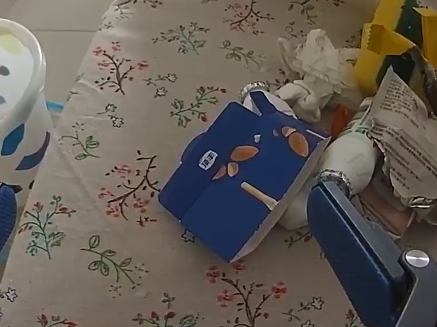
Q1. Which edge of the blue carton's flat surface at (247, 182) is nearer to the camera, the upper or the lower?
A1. the lower edge

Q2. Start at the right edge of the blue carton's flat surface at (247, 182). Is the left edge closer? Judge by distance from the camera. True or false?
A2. false

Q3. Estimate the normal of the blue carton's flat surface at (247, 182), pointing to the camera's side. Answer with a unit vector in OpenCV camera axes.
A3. (-0.34, -0.34, -0.88)

